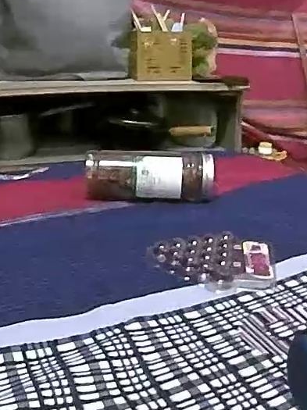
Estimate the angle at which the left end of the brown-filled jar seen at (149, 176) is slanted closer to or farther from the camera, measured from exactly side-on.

3° farther from the camera.

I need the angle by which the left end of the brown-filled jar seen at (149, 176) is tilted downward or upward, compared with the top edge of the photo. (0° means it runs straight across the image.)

1° downward.

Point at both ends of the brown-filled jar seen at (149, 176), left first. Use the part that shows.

(84, 178) and (214, 175)

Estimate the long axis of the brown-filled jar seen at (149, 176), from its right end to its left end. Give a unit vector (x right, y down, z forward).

[-1.00, 0.01, 0.04]

